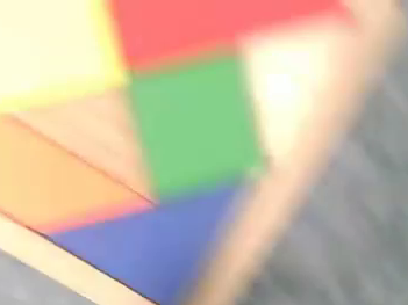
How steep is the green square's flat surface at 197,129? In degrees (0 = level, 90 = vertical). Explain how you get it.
Normal (right, down, forward): [0.20, -0.02, -0.98]
Up: [0.20, -0.03, -0.98]
Result: 1 degree
